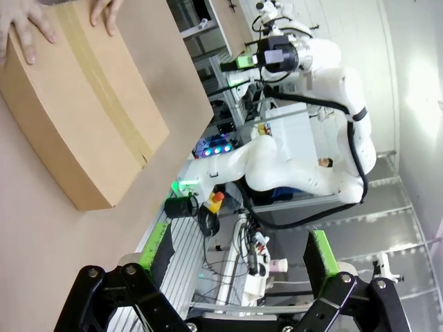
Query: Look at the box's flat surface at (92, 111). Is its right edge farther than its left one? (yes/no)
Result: Yes
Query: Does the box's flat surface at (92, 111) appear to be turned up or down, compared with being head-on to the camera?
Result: Up
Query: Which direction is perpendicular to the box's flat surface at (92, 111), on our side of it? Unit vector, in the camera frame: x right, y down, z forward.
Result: [0.90, -0.16, -0.41]
